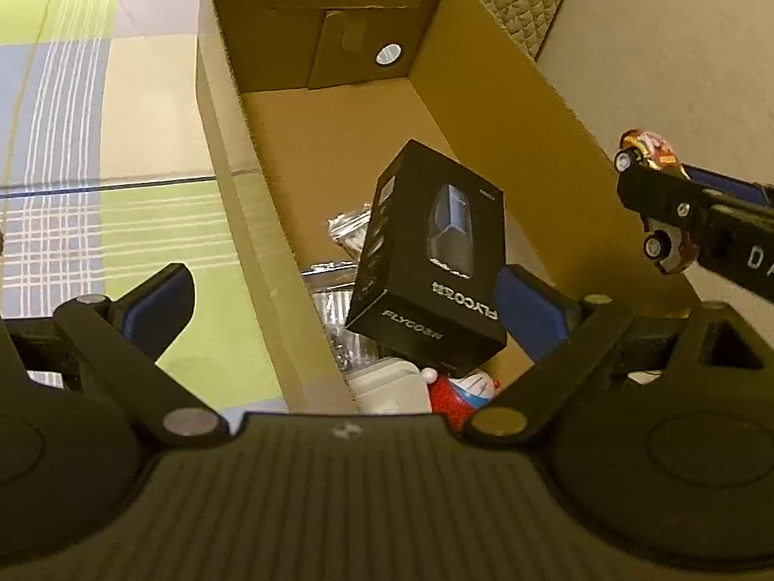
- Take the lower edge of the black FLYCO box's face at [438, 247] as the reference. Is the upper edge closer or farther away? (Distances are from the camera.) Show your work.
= Normal (right, down, forward): (0.40, -0.46, -0.79)
Result: farther away
